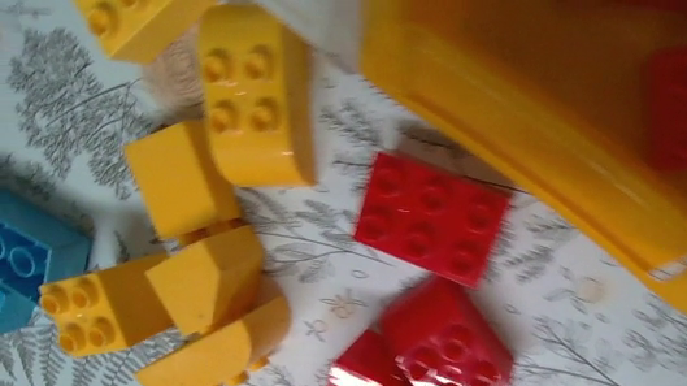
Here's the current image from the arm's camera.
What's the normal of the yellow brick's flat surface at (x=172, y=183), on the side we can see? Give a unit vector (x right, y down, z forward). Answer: [-0.37, 0.11, -0.92]
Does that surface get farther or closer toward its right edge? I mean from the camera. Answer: Closer.
